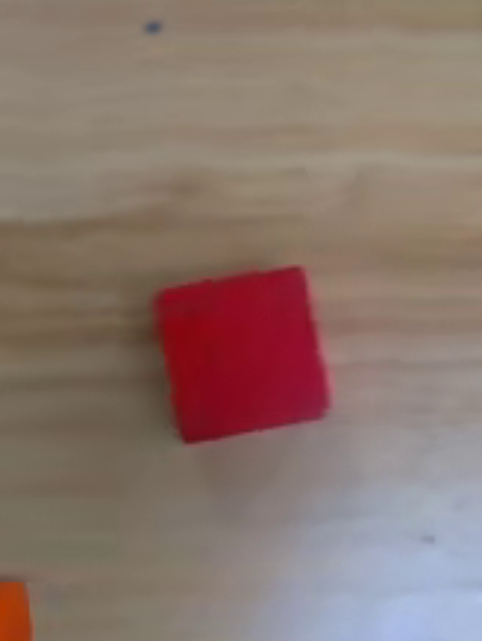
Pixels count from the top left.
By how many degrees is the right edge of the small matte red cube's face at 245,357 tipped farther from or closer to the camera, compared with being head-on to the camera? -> closer by 1 deg
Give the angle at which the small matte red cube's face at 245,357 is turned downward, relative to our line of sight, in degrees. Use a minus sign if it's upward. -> -3
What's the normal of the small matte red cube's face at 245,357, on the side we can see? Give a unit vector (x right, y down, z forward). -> [-0.02, -0.08, -1.00]
